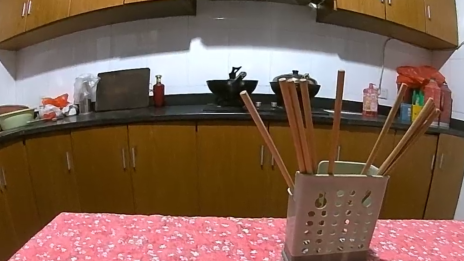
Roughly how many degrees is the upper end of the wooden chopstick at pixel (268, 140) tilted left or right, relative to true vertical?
Left by 28°
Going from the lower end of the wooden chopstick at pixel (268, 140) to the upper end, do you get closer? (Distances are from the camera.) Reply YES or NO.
YES
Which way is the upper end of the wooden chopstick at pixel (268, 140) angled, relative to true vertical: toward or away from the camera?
Toward the camera
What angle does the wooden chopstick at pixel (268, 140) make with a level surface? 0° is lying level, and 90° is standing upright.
54°
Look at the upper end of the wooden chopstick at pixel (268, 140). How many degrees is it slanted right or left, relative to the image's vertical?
Left by 28°
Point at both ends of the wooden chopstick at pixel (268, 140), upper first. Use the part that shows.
(242, 91) and (294, 190)
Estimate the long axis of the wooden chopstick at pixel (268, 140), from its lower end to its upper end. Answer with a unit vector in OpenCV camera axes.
[-0.47, -0.77, -0.44]
